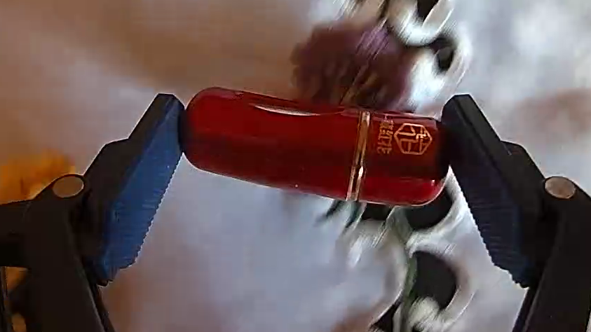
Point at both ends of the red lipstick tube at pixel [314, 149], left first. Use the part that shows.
[183, 122] and [447, 166]
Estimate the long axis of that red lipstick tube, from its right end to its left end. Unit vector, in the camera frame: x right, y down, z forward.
[-0.98, -0.18, 0.09]
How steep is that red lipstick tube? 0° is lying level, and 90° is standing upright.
4°
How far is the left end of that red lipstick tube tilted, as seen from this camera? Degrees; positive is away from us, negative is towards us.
3
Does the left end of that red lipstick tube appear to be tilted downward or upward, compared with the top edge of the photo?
up
